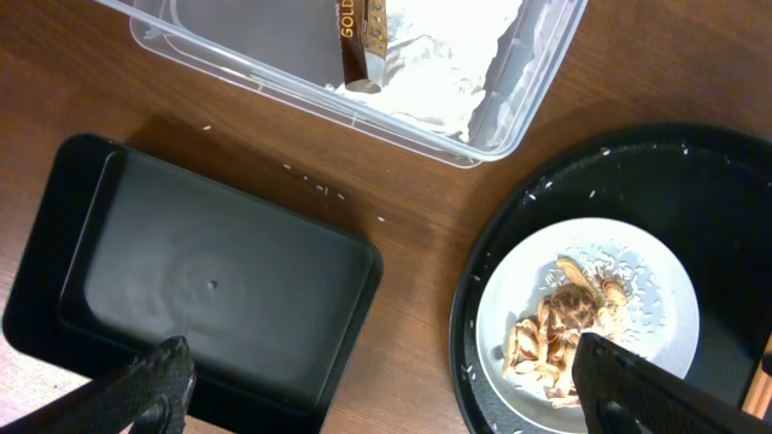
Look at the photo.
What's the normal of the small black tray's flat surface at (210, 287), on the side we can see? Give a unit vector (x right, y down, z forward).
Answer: (-0.01, 0.06, -1.00)
